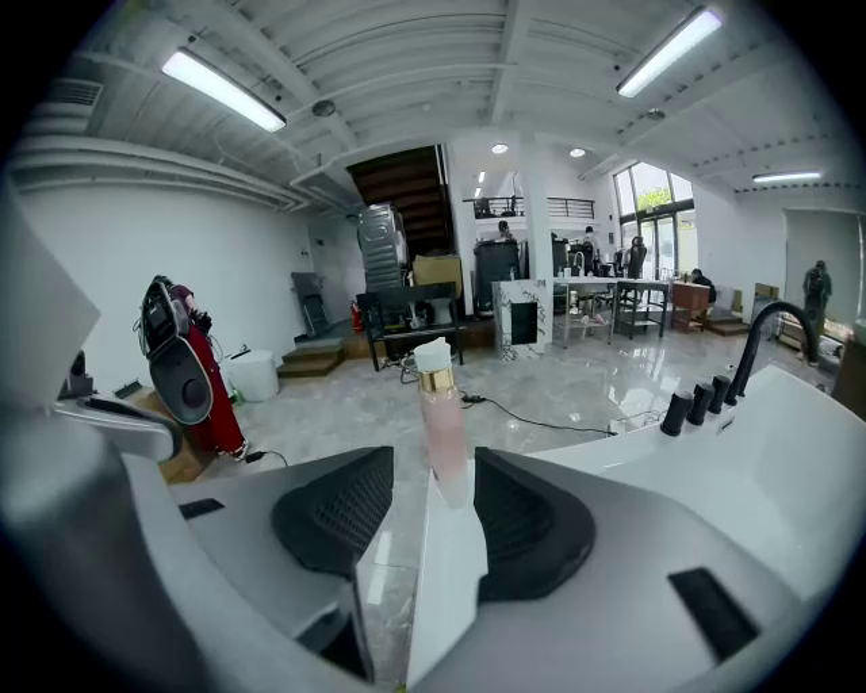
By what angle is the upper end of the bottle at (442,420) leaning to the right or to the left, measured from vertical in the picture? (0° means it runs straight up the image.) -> left by 9 degrees
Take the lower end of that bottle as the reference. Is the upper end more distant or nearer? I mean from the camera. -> nearer
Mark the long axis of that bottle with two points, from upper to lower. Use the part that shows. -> (429,339) and (456,507)
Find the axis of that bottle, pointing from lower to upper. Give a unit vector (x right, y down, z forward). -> x=-0.15, y=-0.97, z=-0.17
